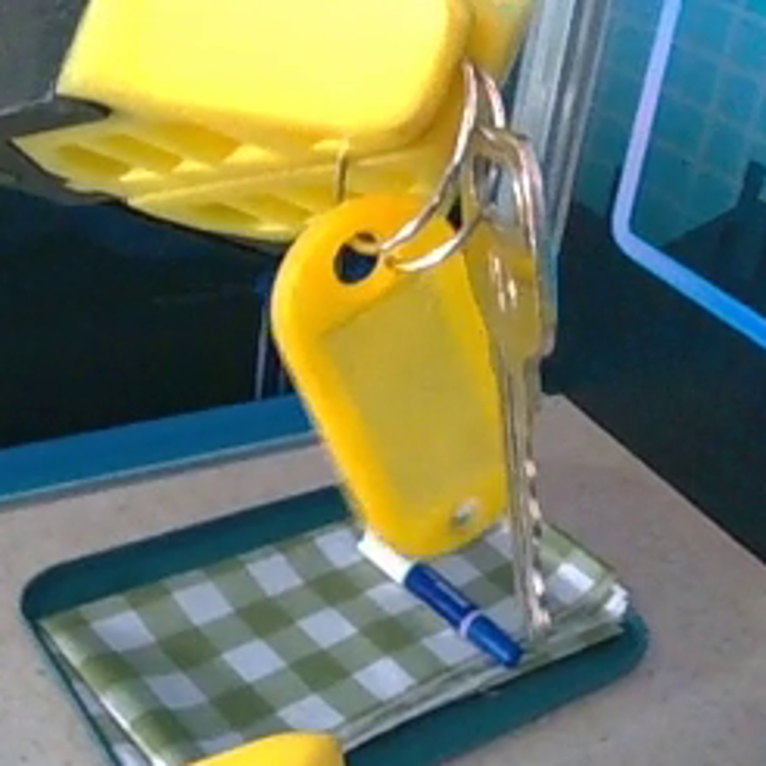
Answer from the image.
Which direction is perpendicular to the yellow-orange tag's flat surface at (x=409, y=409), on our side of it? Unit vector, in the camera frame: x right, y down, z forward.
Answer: (0.43, 0.45, -0.78)
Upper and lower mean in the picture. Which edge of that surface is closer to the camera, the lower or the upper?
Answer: Upper
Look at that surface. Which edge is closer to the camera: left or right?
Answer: Left
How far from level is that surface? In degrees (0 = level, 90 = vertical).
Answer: 87 degrees
